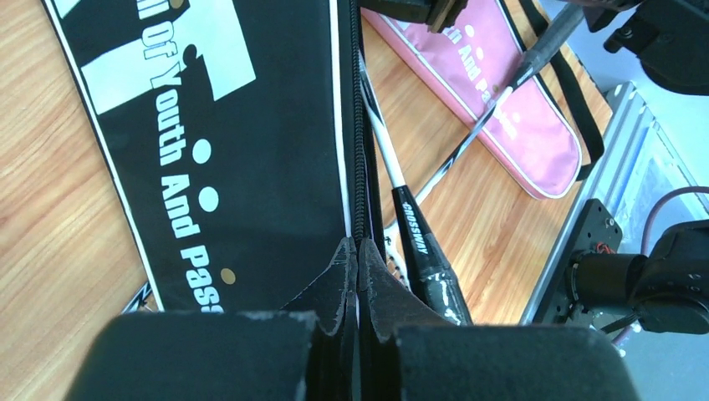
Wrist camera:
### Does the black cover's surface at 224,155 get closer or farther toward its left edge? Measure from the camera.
farther

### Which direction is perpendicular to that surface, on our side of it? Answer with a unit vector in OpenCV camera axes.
x=-0.41, y=0.09, z=-0.91

